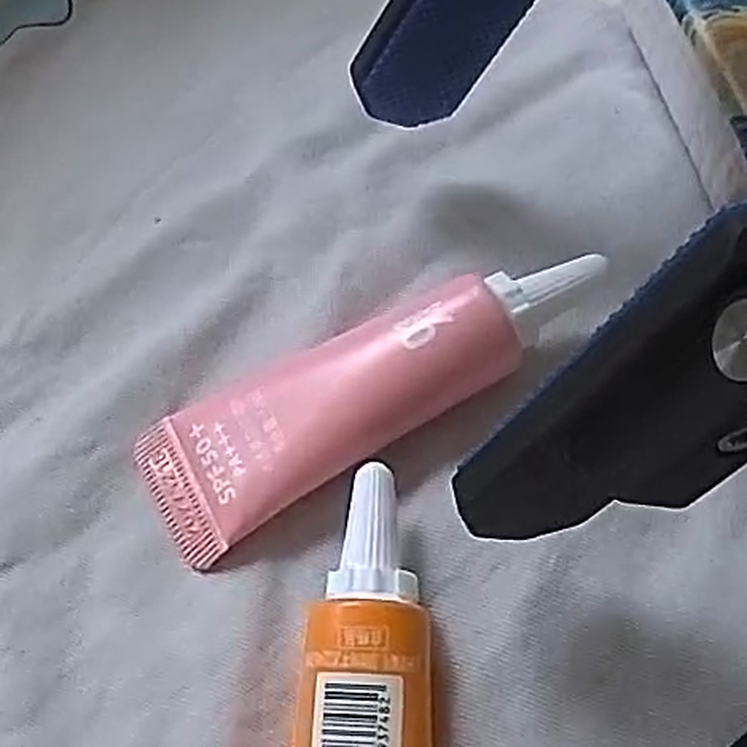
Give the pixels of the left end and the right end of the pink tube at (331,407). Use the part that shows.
(154,509) and (509,309)
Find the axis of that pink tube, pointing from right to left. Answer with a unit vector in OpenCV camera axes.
(-0.87, 0.49, -0.02)
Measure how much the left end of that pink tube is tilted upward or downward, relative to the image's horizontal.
29° down
